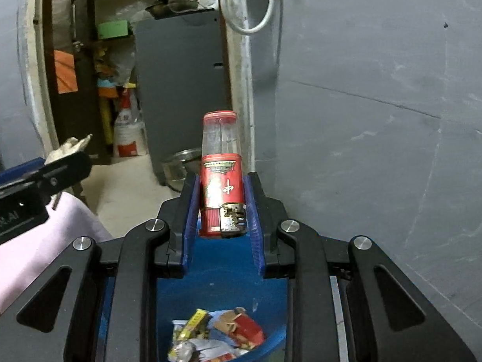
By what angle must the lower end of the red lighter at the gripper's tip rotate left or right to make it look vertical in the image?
Turn it 1 deg left.
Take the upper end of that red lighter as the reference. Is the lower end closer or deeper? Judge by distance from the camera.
Closer.
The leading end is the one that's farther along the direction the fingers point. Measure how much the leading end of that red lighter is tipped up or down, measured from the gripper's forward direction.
28 deg up.
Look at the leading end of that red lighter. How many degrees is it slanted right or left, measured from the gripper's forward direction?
0 deg.
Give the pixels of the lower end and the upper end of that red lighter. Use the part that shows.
(222, 237) and (220, 110)
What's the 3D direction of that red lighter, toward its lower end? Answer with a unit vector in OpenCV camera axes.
[0.06, 0.85, -0.52]
